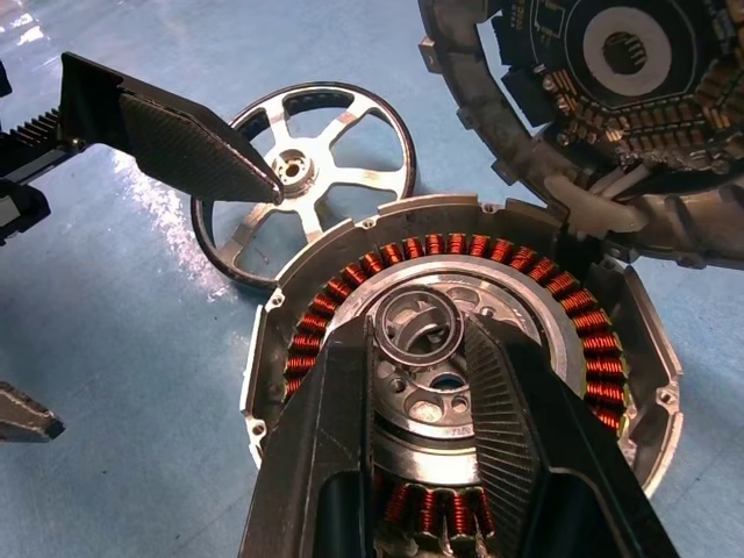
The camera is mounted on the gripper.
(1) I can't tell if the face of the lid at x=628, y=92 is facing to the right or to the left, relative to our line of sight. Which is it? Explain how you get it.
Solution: Normal (right, down, forward): (-0.74, 0.66, -0.14)
Result: left
